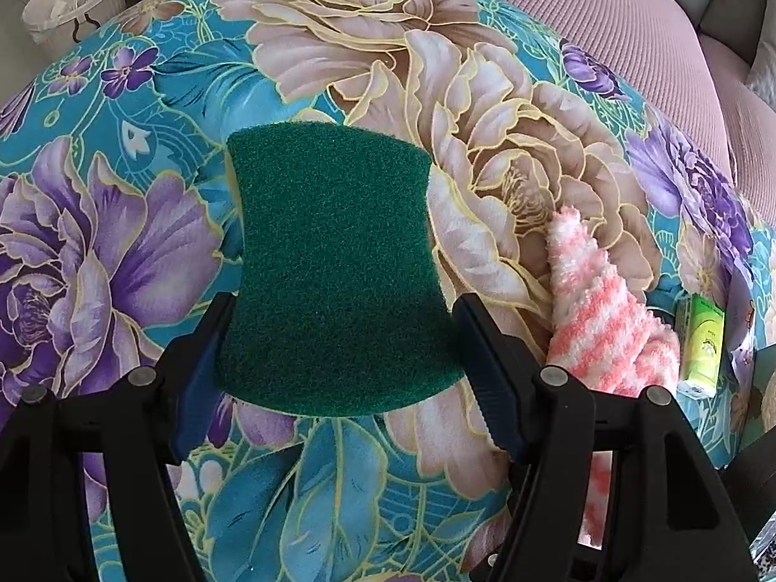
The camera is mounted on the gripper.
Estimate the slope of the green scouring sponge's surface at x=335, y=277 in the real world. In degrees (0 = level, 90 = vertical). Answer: 7 deg.
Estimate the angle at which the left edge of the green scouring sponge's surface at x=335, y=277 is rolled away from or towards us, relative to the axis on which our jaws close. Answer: 6 deg towards.
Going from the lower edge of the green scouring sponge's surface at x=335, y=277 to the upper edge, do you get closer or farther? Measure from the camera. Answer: Farther.
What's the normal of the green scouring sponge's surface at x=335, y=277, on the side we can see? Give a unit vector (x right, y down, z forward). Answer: x=0.22, y=-0.34, z=-0.91
